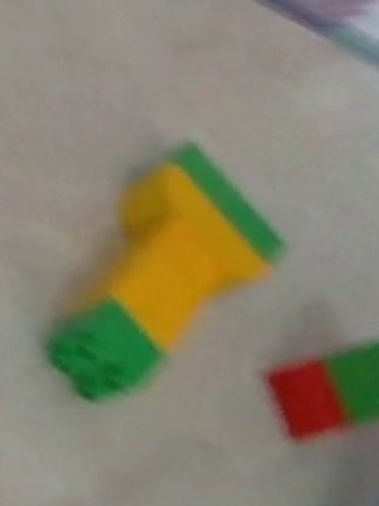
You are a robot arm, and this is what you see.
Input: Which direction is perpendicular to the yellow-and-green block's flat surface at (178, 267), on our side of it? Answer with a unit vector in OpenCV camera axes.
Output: [0.65, -0.36, -0.67]
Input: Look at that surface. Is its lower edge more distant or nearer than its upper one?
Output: nearer
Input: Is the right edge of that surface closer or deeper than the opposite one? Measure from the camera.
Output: deeper
